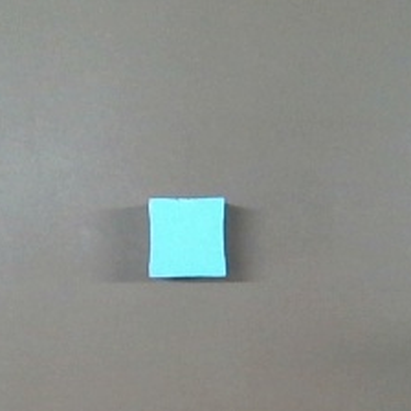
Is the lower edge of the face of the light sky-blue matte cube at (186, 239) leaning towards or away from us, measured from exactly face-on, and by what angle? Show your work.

Normal (right, down, forward): x=0.01, y=-0.08, z=-1.00
Result: 2° towards us.

